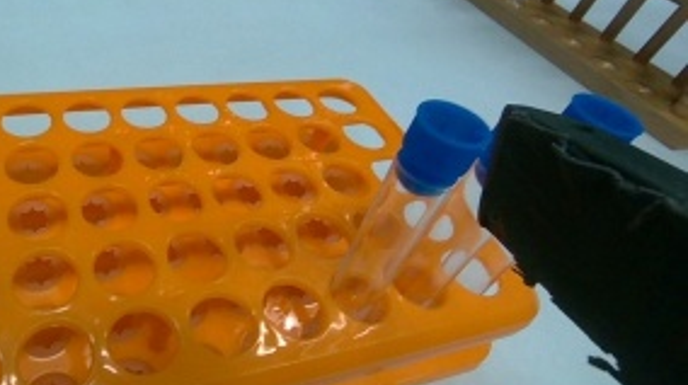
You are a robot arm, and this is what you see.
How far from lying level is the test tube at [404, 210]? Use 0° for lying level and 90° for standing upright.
85 degrees.
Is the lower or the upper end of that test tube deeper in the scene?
The lower end.
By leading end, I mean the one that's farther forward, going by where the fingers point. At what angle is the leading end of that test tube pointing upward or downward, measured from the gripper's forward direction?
Downward by 67 degrees.
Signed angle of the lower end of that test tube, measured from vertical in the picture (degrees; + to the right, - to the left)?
-31
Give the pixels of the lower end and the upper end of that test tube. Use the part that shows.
[344, 311] and [464, 108]
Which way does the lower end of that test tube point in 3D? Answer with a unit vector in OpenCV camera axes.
(-0.29, 0.64, 0.71)
